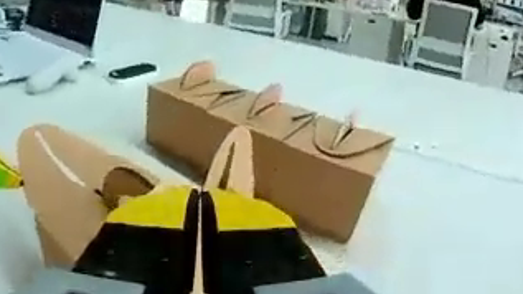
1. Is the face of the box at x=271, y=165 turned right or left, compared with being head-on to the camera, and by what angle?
left by 34°
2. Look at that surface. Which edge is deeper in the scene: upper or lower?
the lower edge
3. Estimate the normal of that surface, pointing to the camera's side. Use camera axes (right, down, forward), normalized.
x=-0.54, y=0.32, z=-0.78
